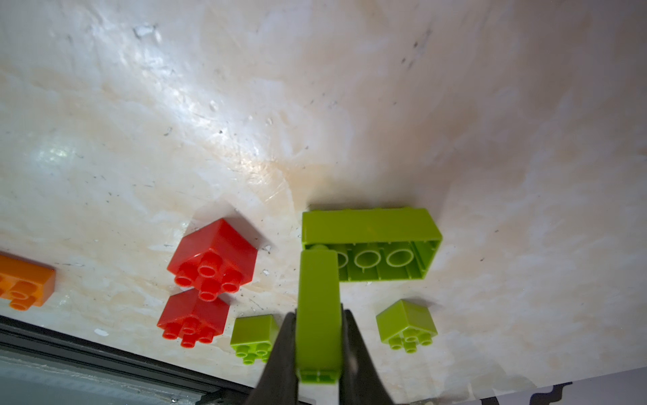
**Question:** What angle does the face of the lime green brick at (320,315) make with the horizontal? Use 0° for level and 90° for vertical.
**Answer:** 84 degrees.

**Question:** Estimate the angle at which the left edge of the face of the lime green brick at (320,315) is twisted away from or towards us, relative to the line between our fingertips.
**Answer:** Towards by 2 degrees.

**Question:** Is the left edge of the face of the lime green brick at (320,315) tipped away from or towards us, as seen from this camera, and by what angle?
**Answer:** Towards by 3 degrees.

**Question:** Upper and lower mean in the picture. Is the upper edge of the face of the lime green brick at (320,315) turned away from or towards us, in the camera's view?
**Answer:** Away.

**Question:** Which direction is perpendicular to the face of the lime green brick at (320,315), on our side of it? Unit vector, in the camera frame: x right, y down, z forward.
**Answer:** [0.06, -0.69, -0.73]

